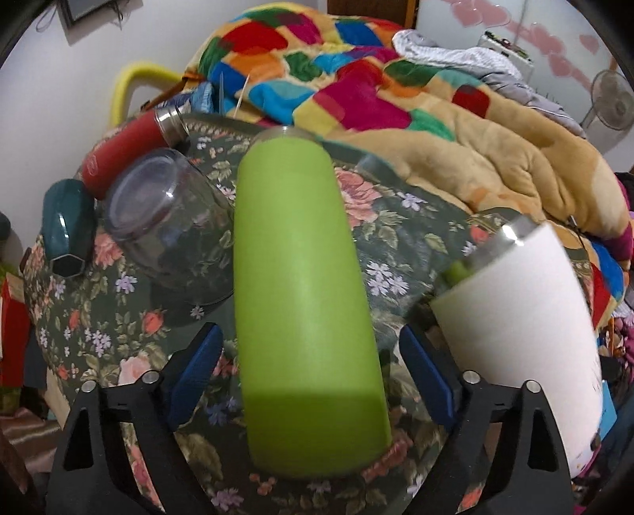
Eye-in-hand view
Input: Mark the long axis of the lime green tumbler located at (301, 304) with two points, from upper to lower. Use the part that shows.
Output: (280, 128) and (327, 476)
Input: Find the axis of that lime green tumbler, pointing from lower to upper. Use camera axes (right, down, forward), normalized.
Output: x=-0.15, y=-0.90, z=0.41
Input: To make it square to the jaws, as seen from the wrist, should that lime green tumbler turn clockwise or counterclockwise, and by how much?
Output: turn it 10 degrees clockwise
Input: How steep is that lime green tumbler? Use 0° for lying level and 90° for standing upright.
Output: 1 degree
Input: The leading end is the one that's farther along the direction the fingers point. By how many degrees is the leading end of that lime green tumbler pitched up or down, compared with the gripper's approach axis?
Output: 52 degrees up
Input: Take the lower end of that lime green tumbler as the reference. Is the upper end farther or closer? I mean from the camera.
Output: farther
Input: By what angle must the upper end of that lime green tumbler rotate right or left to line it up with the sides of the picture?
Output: turn it 8 degrees right
